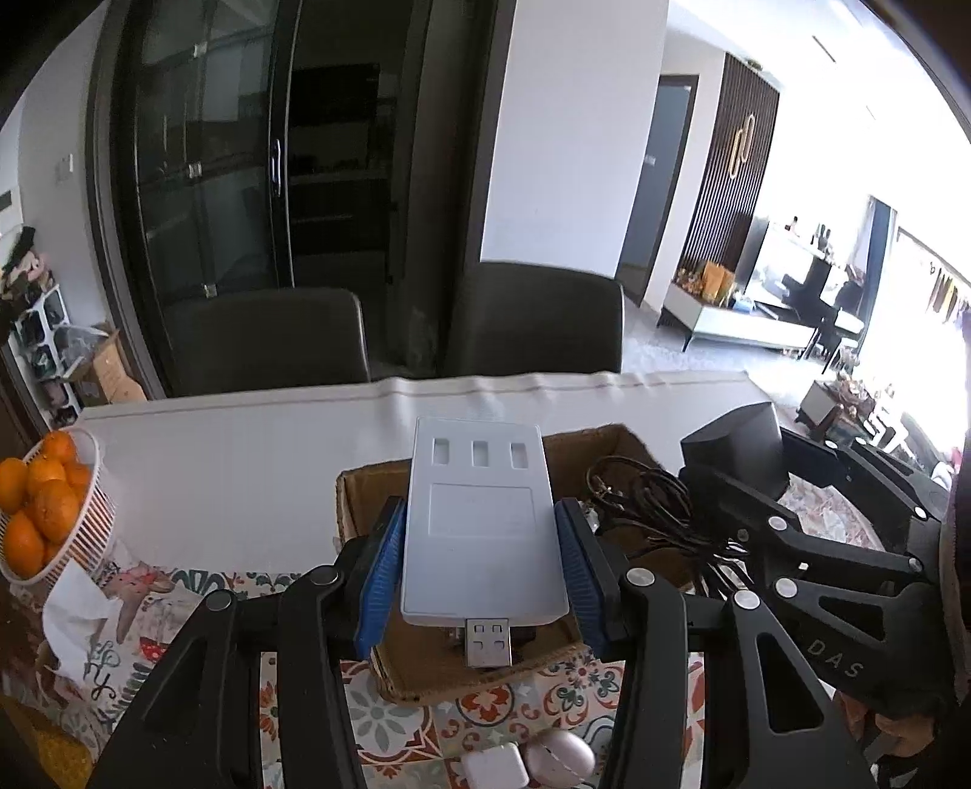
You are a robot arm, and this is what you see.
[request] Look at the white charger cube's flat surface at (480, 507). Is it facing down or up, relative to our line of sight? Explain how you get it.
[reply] Normal (right, down, forward): [0.13, -0.70, -0.71]
Result: up
